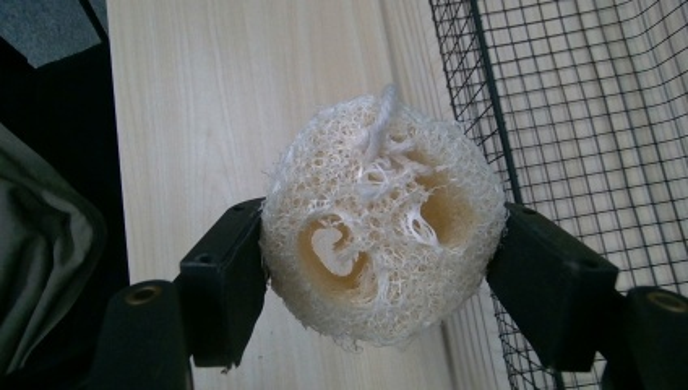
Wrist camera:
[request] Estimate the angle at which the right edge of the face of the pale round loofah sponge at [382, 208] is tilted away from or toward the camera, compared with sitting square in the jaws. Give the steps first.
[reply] Normal (right, down, forward): [0.06, 0.08, -1.00]
Line between the fingertips: [1.00, 0.01, 0.01]
Result: 3 degrees away.
